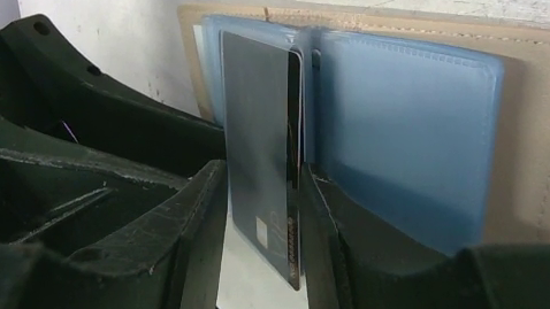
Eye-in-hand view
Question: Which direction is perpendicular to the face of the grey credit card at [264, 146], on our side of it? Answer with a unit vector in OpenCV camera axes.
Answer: x=-0.82, y=0.26, z=-0.51

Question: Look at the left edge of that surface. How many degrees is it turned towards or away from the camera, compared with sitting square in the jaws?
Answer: 56 degrees away from the camera

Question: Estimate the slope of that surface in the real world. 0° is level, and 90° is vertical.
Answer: 3 degrees

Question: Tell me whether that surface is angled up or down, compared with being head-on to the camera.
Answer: Down

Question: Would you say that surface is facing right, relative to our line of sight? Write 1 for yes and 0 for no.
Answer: 0

